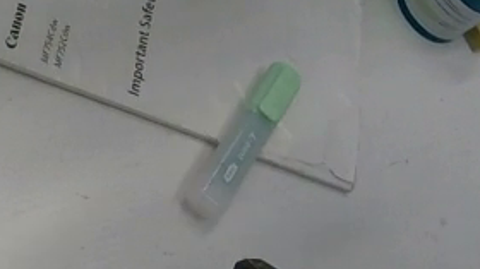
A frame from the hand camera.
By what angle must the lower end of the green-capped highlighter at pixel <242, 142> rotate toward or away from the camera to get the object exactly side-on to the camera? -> turn it away from the camera by 34 degrees
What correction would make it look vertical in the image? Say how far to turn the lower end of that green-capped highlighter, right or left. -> turn it right by 32 degrees
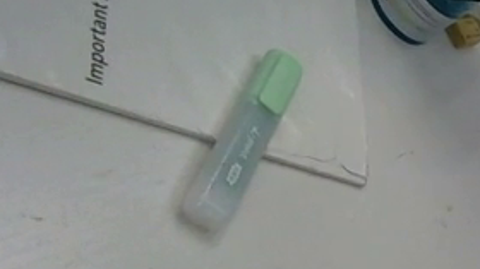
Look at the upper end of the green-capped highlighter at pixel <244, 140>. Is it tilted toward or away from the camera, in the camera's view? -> away from the camera
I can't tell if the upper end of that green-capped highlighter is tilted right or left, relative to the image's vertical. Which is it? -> right
